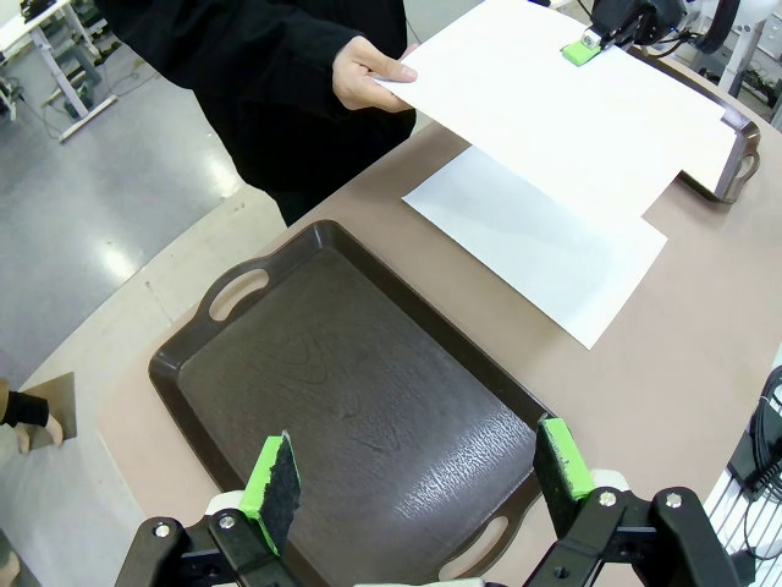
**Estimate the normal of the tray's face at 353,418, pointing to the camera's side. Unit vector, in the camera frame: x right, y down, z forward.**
[-0.09, -0.46, -0.88]

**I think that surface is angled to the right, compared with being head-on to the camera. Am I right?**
No

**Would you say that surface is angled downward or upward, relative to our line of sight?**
Upward

